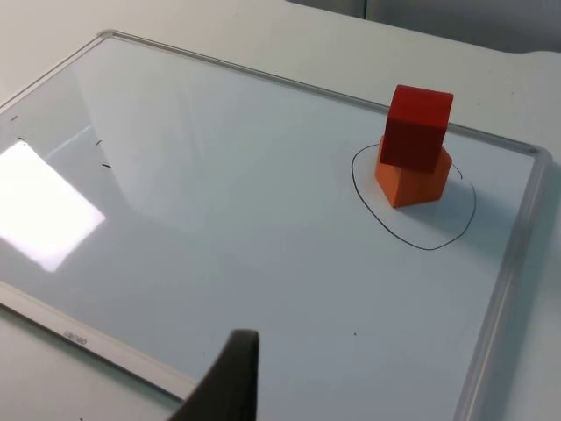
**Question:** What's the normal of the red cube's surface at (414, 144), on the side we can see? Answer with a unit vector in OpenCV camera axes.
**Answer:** [-0.35, 0.68, -0.64]

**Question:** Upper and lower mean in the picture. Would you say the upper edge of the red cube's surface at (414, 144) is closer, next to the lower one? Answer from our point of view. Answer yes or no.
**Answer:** Yes.

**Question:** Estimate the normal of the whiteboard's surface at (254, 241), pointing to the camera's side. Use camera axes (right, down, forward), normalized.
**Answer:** [-0.03, -0.69, -0.73]

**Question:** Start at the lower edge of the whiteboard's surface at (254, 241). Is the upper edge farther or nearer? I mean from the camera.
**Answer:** Farther.

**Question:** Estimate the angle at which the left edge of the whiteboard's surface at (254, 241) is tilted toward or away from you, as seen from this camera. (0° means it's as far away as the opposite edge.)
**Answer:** 5° away from me.

